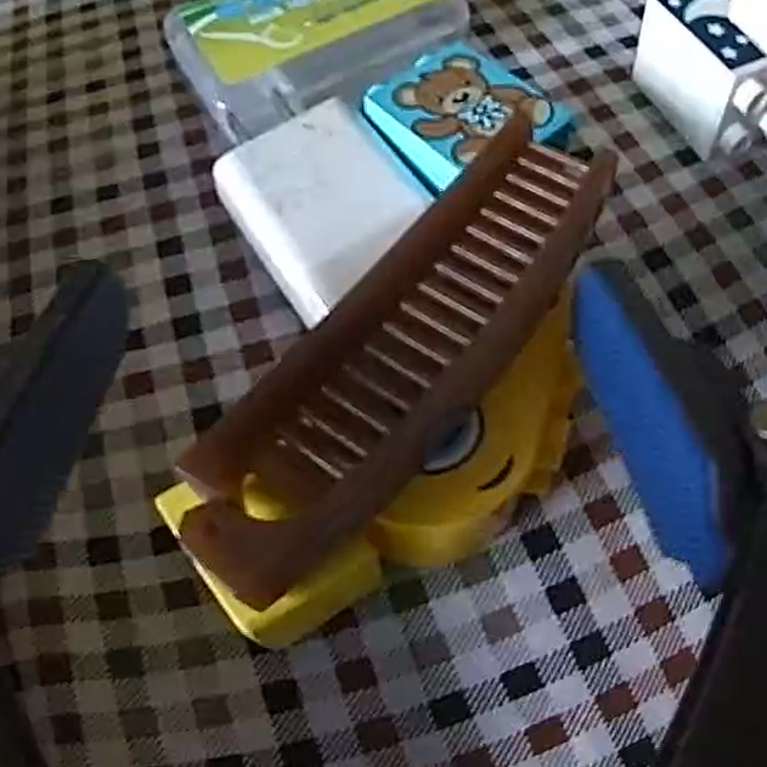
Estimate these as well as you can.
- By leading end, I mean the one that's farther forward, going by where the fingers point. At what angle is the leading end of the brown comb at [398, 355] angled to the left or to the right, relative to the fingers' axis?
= Right by 44°.
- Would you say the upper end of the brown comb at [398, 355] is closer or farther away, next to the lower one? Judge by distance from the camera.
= Farther away.
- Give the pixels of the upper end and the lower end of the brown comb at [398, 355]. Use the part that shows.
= [581, 130] and [199, 563]
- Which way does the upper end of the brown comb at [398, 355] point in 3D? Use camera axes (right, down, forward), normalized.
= x=0.62, y=-0.72, z=0.32
